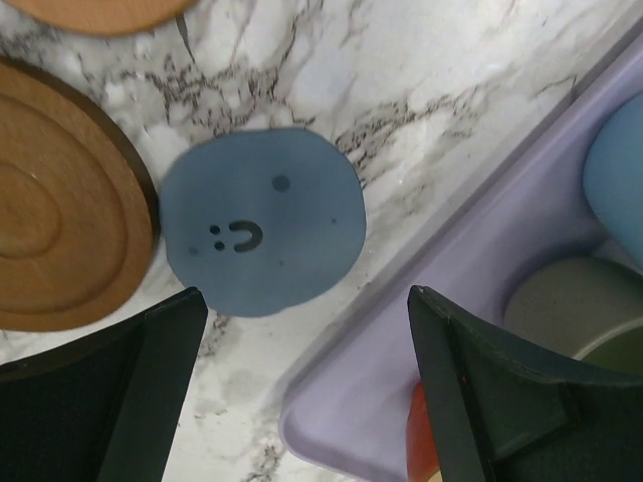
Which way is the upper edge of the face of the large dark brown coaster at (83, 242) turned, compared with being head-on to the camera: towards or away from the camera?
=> towards
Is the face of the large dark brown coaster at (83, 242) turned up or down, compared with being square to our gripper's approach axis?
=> up
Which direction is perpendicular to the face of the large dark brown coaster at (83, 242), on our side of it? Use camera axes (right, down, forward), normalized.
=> (-0.01, 0.45, -0.89)
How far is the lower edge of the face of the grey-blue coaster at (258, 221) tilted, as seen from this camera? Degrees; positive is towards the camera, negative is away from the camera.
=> -25
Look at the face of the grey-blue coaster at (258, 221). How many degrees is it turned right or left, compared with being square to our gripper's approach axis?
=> 4 deg right
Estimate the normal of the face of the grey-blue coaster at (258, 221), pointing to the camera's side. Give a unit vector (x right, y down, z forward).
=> (0.06, 0.47, -0.88)
